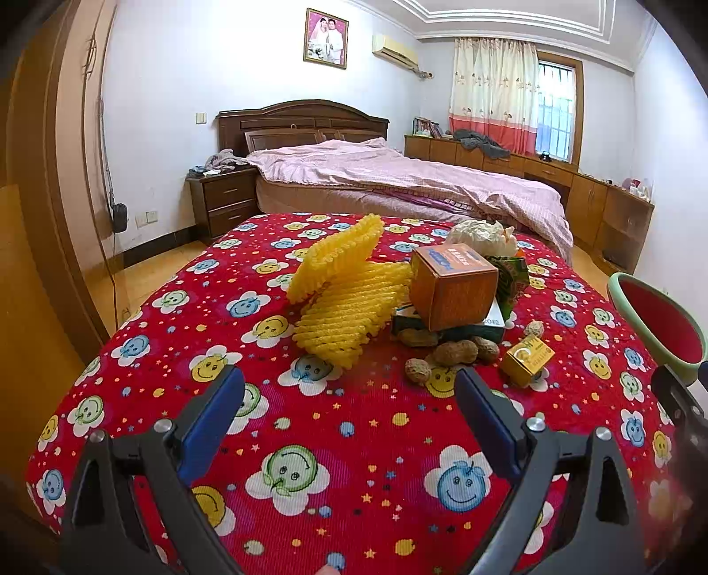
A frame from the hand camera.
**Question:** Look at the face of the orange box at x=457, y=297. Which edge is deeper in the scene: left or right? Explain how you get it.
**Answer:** Normal (right, down, forward): [0.19, 0.50, -0.84]
Result: Right

